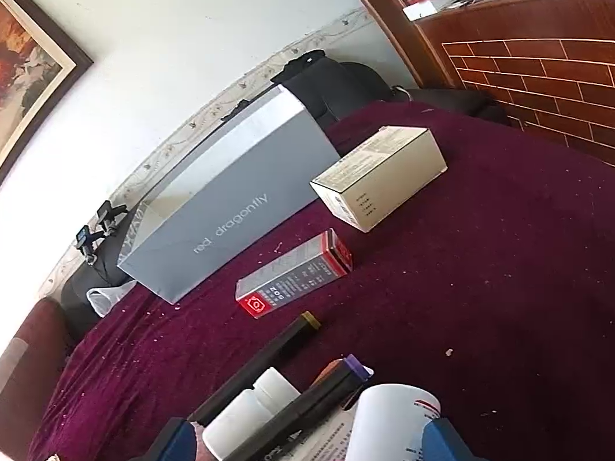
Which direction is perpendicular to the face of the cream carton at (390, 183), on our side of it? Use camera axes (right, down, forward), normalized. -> (0.26, 0.19, -0.95)
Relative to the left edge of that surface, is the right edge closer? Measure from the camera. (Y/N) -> N
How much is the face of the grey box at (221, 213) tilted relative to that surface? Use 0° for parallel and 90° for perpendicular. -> 21 degrees.
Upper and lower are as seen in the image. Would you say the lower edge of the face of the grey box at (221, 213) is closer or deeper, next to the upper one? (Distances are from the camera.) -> Deeper.
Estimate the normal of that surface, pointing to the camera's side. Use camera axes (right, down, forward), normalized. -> (0.21, 0.53, -0.82)
